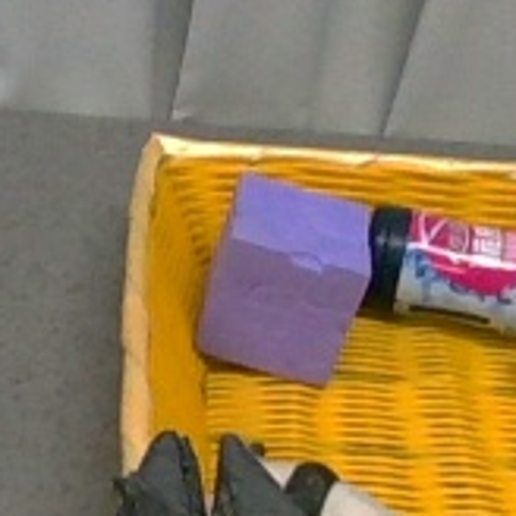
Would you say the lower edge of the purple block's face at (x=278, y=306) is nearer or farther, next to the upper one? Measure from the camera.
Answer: farther
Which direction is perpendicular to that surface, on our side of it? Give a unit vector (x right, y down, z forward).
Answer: (-0.08, 0.54, -0.84)
